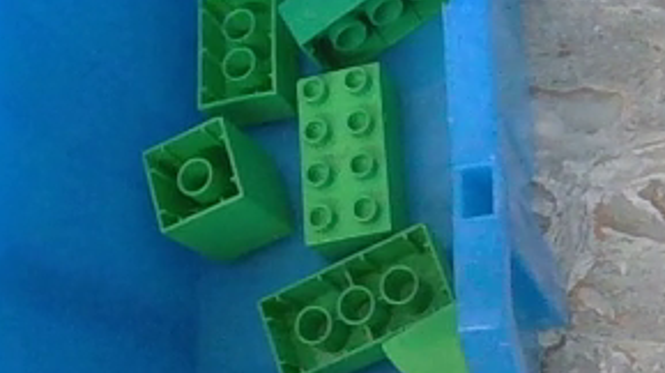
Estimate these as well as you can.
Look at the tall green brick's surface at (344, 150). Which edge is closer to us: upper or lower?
The lower edge.
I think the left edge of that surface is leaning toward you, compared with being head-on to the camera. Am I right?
No.
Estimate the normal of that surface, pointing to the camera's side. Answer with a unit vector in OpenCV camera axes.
(-0.39, -0.35, -0.85)
